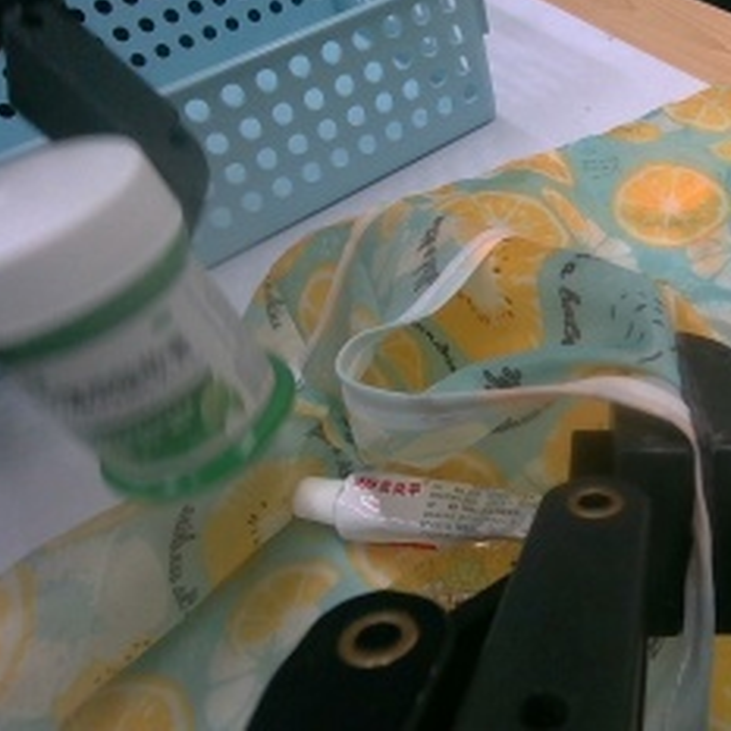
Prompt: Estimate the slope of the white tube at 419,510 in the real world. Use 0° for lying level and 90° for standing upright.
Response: 0°

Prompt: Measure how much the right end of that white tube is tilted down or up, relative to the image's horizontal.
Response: Down by 4°

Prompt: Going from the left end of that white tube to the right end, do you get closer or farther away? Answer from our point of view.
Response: Closer

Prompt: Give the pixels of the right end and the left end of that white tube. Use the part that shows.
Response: 536,519 and 293,500

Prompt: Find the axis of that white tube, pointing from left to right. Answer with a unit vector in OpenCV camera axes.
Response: (0.87, 0.04, -0.49)

